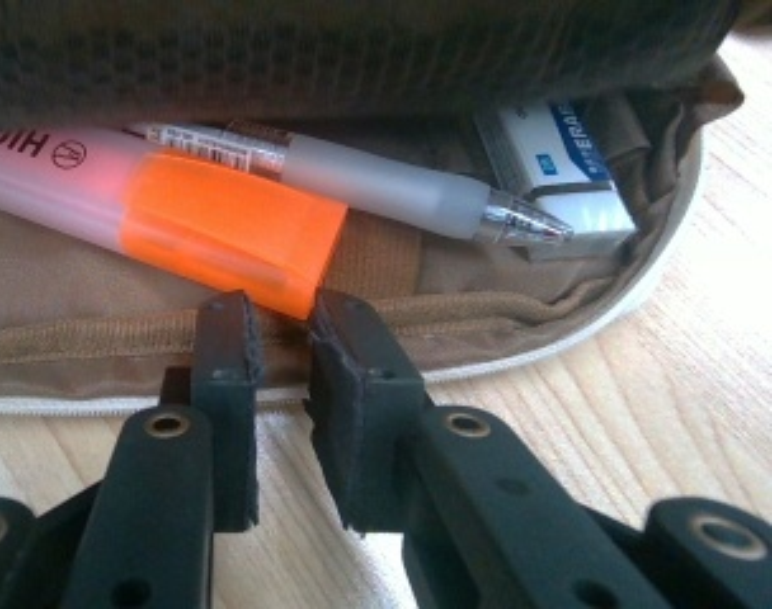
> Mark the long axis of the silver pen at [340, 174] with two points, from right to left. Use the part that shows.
[569, 239] and [131, 116]
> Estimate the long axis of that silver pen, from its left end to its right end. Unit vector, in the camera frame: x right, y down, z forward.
(0.94, 0.29, 0.16)
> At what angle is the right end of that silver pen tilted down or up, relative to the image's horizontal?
Down by 16°.
